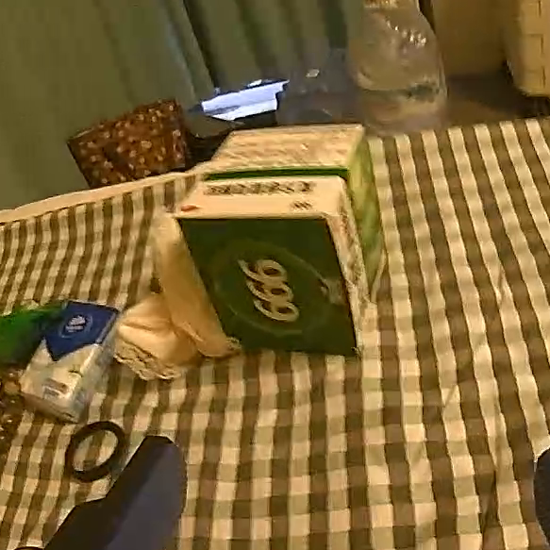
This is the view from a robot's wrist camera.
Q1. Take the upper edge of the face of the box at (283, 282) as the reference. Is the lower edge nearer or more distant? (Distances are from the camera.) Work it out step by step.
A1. Normal (right, down, forward): [-0.27, 0.69, -0.67]
Result: more distant

